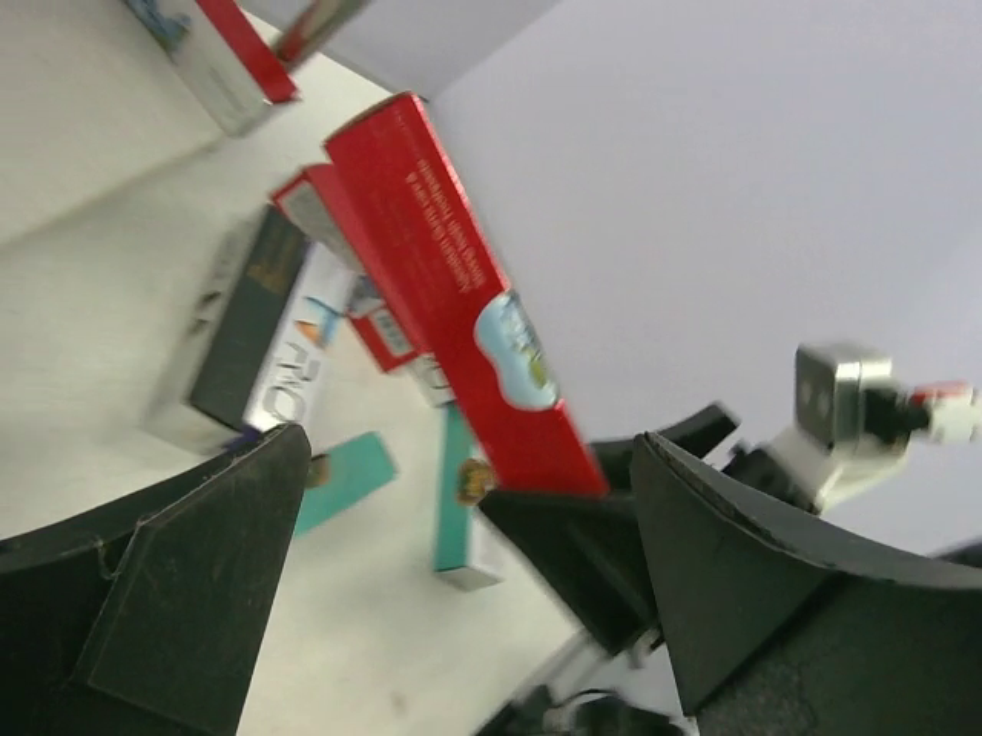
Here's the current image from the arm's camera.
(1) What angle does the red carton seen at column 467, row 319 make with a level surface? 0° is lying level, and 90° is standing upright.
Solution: 1°
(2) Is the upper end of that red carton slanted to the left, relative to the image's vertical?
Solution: yes
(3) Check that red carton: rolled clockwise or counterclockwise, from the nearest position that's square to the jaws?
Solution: counterclockwise
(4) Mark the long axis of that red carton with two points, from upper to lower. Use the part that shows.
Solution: column 363, row 113 and column 564, row 513
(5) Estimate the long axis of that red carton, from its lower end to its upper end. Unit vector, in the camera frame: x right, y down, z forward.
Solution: (-0.44, -0.89, -0.10)
